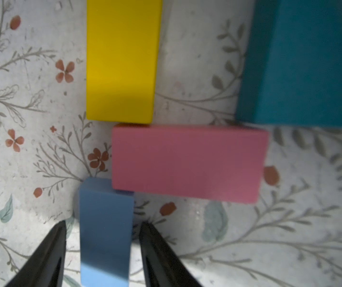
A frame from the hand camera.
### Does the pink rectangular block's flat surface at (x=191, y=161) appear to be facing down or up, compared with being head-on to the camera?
Down

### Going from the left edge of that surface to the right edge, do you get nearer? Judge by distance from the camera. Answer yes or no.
No

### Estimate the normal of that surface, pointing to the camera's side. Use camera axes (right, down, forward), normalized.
(0.13, 0.24, -0.96)

